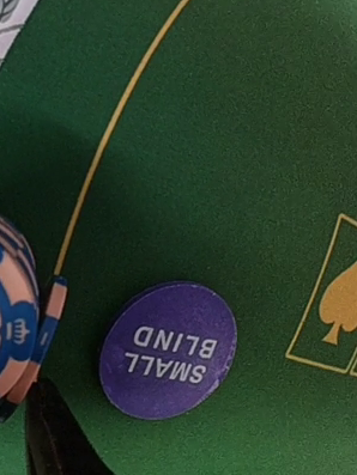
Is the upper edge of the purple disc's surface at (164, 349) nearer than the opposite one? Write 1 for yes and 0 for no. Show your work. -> Normal (right, down, forward): (0.40, 0.15, -0.90)
Result: 1
